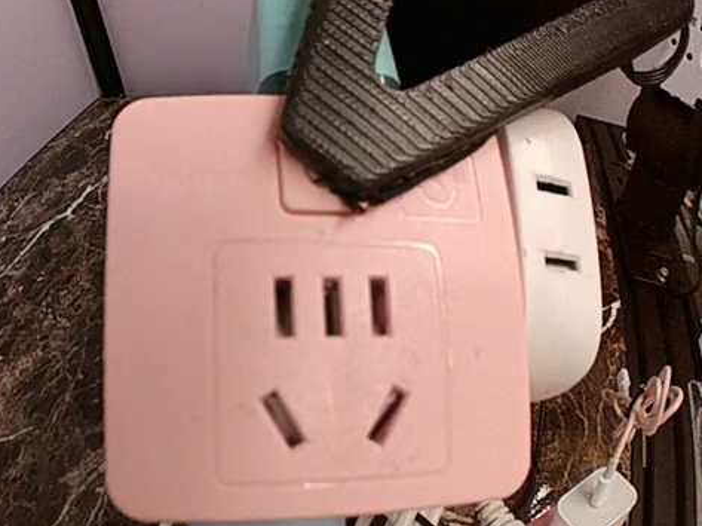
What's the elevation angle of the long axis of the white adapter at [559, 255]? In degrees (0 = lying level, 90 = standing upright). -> 37°
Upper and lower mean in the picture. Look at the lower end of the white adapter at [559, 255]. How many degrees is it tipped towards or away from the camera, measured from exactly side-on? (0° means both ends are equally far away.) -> 10° towards the camera
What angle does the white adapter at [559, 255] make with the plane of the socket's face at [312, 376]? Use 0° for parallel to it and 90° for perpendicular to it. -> 4°
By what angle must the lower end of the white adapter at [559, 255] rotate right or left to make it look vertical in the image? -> turn it 5° left
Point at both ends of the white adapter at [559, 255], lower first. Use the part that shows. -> [564, 400] and [537, 110]
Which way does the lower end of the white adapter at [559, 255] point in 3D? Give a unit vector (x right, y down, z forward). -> (0.04, 0.99, -0.16)
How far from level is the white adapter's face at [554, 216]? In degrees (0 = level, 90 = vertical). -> 35°
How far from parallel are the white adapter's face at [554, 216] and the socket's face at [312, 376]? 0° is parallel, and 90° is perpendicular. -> 0°
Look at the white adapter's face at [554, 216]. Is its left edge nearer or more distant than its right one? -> nearer
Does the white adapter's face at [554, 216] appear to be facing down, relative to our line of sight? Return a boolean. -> false
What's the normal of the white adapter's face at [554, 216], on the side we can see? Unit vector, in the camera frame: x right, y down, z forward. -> (0.23, -0.23, -0.95)
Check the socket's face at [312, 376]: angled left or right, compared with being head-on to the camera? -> right
